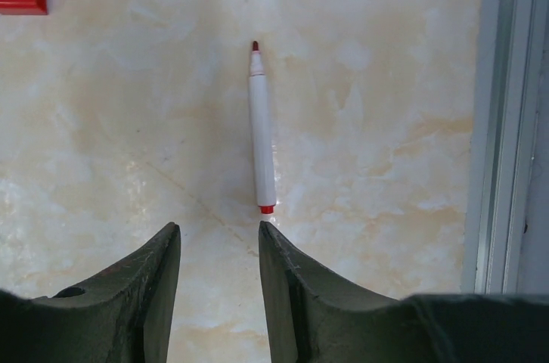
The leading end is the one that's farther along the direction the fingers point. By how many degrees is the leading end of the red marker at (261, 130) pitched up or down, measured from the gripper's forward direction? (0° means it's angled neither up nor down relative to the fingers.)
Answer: 51° up
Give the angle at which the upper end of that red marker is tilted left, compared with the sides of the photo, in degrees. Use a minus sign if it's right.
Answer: 4
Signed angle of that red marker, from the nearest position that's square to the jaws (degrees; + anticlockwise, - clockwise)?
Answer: 7
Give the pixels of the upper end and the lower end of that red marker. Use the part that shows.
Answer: (255, 41) and (266, 213)
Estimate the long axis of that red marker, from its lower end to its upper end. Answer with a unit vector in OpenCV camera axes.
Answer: x=-0.06, y=-0.98, z=-0.18
